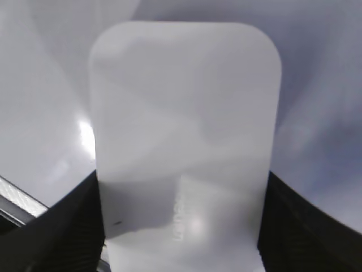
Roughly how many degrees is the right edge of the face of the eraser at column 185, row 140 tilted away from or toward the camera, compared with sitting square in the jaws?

toward by 4 degrees

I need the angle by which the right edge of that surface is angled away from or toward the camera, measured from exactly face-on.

toward by 2 degrees

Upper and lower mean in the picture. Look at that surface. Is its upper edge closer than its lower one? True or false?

true

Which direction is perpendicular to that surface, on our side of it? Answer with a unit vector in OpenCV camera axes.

x=-0.04, y=0.37, z=-0.93

